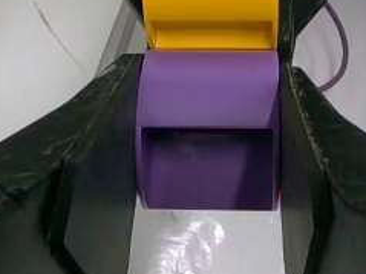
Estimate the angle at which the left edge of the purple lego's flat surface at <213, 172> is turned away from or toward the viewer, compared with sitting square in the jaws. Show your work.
Normal (right, down, forward): [-0.14, 0.20, -0.97]
Line between the fingertips: [1.00, 0.02, -0.09]
Result: 3 deg away
